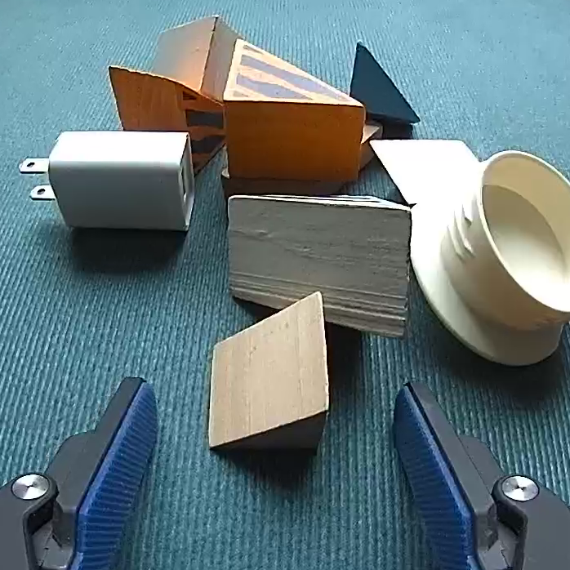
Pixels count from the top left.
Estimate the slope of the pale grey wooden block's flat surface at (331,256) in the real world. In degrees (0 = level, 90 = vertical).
58 degrees

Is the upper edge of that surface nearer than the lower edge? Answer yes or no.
yes

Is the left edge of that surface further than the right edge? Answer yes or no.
yes

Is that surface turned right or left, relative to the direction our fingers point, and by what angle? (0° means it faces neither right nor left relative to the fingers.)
39 degrees left

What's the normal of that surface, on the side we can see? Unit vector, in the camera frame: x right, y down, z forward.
(-0.60, 0.17, -0.78)

